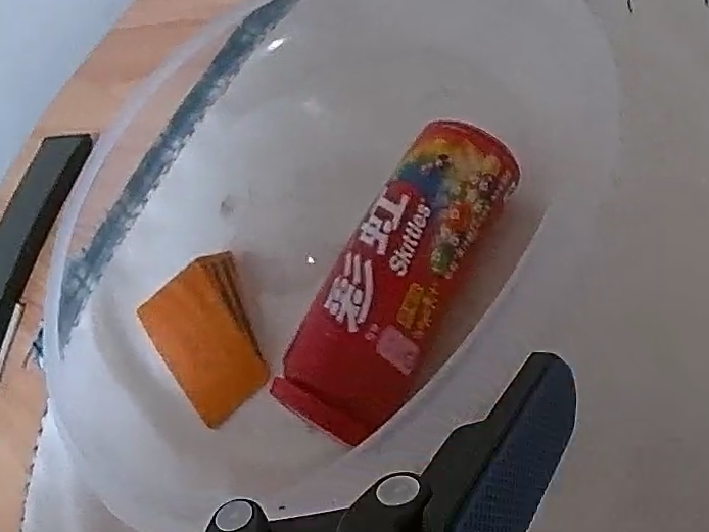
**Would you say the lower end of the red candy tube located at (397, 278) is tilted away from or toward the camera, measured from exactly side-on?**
Toward the camera.

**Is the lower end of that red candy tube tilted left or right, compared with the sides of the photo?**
Left.

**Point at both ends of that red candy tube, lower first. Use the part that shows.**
(322, 432) and (487, 131)

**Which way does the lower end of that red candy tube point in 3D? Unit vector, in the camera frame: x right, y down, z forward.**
(-0.52, 0.81, -0.27)

